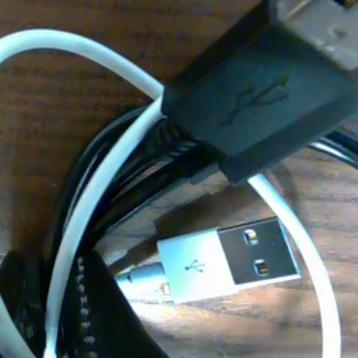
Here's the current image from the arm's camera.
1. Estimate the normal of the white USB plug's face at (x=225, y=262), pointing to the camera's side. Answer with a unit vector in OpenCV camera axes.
(0.24, 0.36, -0.90)
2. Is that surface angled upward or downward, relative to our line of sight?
Downward
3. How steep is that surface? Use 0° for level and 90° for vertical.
7 degrees
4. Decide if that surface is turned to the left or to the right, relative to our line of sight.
To the right
